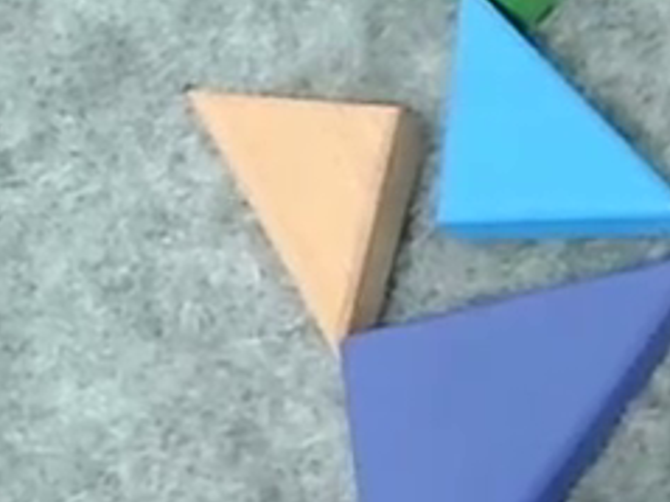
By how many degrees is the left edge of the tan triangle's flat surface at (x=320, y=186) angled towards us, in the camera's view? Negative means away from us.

-34

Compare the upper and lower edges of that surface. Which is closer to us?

lower

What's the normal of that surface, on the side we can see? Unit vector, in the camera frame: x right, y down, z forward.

(-0.51, -0.31, -0.80)

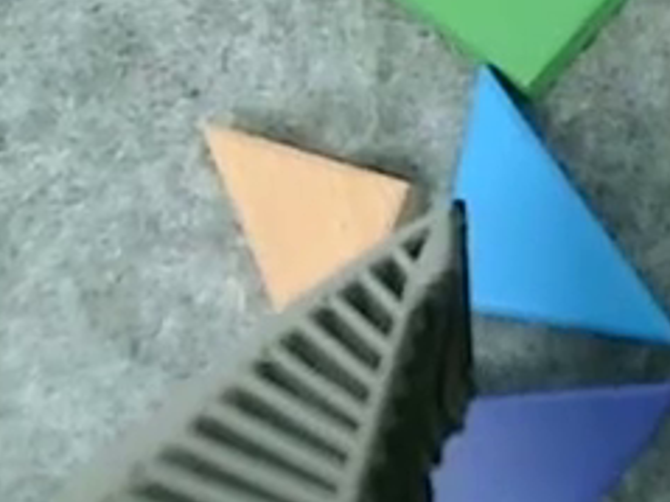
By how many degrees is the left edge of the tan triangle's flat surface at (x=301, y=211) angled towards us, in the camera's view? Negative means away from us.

-23

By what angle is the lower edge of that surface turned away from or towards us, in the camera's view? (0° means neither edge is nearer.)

6 degrees towards

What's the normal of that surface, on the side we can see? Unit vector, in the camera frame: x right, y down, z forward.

(-0.36, -0.06, -0.93)

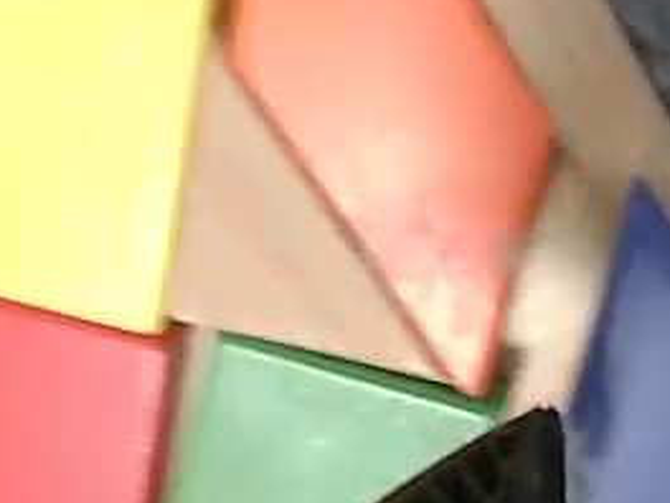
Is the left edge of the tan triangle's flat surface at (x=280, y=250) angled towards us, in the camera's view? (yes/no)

no

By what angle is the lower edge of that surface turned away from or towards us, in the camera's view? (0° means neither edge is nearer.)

27 degrees away

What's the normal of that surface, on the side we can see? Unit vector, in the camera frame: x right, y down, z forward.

(-0.24, 0.44, -0.87)

